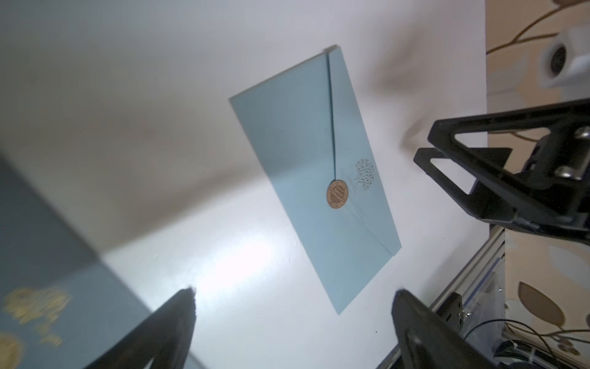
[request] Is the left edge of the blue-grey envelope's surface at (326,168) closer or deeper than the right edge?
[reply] Closer.
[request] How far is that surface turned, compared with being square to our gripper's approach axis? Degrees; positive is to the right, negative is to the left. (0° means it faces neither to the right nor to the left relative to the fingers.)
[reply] 30
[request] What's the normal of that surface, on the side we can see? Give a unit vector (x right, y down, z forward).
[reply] [0.48, 0.12, -0.87]
